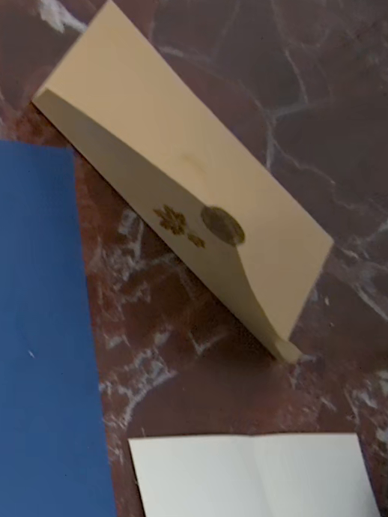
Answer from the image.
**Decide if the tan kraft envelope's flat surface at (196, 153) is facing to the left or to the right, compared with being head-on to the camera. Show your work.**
Normal (right, down, forward): [0.76, -0.38, -0.52]
Result: to the right

